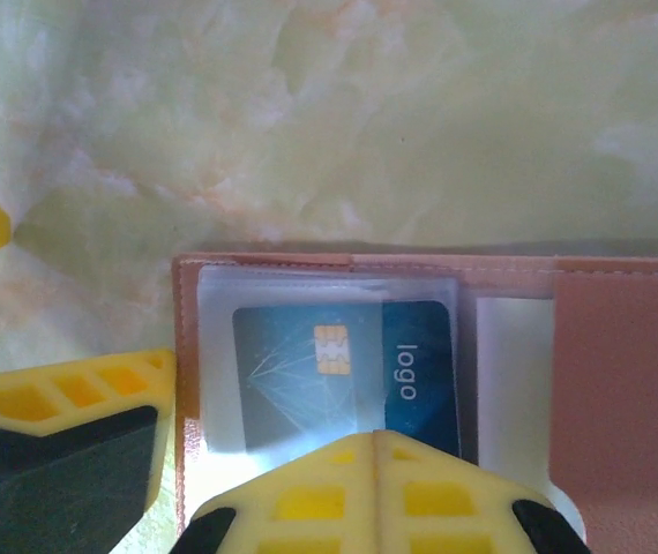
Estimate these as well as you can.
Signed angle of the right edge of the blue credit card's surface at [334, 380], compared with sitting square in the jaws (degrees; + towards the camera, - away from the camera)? 25
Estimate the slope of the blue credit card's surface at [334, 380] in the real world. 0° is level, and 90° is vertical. 2 degrees
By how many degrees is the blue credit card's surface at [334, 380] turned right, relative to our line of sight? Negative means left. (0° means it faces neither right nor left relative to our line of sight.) -30
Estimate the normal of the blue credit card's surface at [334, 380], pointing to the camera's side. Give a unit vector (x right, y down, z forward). [-0.50, 0.03, -0.87]
